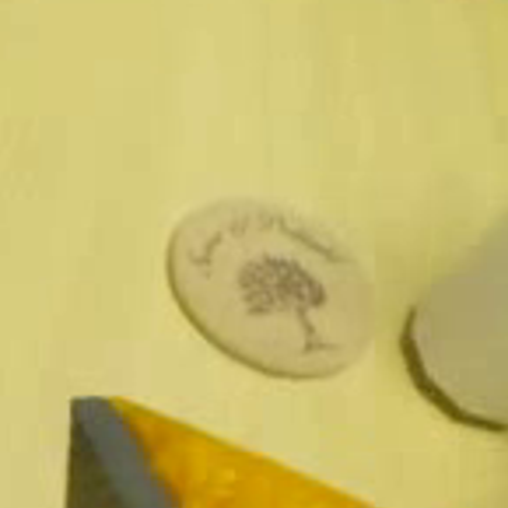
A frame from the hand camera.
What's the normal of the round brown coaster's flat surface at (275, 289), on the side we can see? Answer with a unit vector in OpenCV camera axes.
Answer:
(0.47, -0.58, -0.67)
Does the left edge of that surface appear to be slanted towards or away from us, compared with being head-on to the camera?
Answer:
towards
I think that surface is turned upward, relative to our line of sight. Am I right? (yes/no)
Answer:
yes
